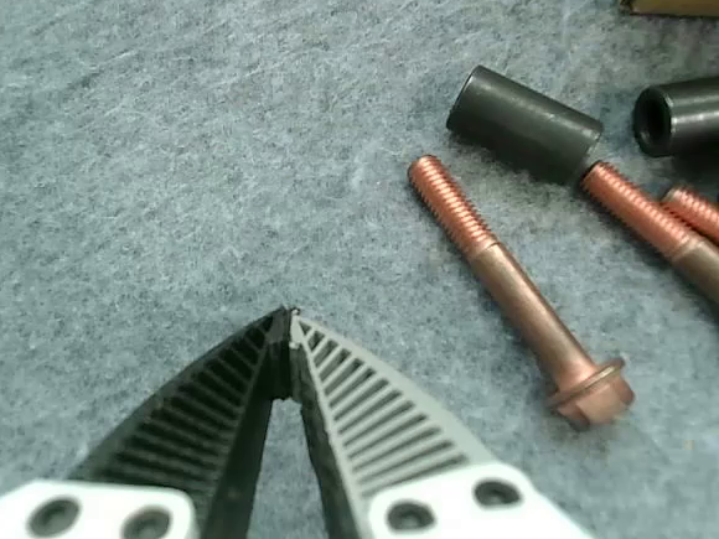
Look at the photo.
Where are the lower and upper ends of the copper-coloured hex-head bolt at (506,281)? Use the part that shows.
(609,421) and (416,160)
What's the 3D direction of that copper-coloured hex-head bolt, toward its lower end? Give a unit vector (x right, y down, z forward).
x=0.52, y=0.81, z=-0.27
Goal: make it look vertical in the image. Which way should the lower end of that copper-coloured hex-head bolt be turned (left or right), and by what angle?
Turn it 37° left
